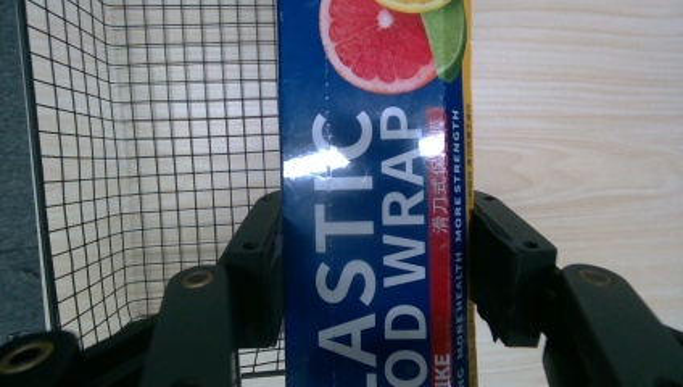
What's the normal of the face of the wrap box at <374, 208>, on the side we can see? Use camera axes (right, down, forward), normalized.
[0.01, -0.01, -1.00]
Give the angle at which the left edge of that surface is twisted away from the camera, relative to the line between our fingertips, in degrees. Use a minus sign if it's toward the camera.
-1
